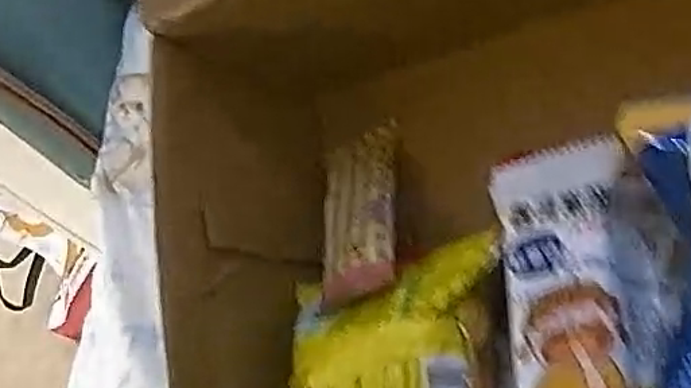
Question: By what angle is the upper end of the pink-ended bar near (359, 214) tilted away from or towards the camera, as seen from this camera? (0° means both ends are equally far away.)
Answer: Away by 48 degrees.

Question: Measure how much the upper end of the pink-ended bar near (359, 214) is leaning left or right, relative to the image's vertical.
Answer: Right by 2 degrees.

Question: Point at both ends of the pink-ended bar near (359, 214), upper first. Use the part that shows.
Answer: (362, 120) and (357, 308)

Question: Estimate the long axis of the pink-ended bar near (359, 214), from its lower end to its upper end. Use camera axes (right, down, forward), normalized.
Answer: [0.03, -0.67, 0.75]

